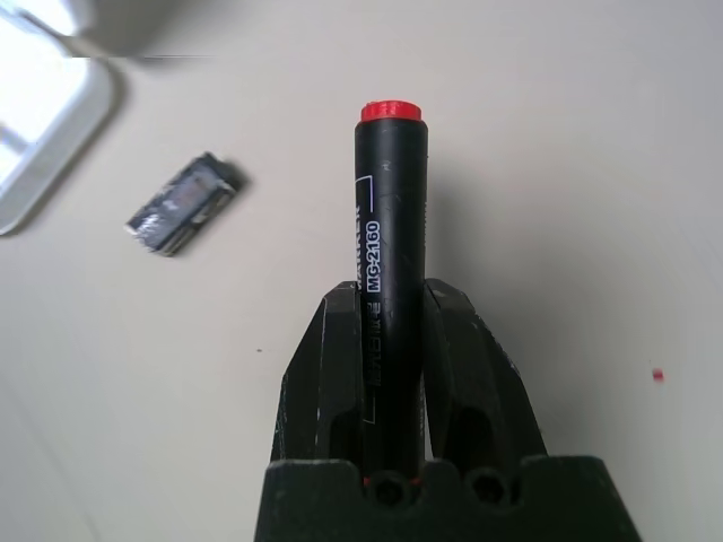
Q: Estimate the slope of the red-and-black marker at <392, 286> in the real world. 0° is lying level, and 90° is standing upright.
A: 8 deg
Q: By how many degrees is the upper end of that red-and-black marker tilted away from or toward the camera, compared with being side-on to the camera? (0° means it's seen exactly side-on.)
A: 6 deg toward
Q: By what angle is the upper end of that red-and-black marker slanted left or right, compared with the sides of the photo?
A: 0 deg
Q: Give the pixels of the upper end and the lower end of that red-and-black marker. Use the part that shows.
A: <392, 100> and <390, 476>
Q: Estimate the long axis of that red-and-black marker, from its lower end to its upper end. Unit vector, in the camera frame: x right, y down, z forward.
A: (0.00, -1.00, -0.05)
